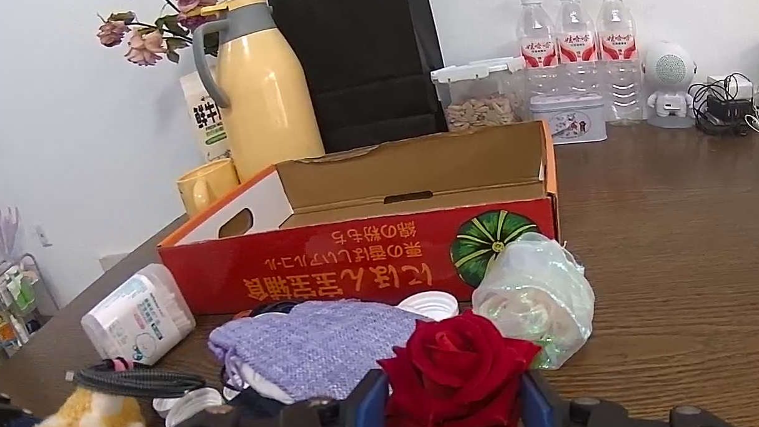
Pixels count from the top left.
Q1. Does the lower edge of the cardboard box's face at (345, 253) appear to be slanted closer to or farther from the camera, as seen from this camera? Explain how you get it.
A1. Normal (right, down, forward): (-0.28, 0.43, -0.86)
Result: Farther.

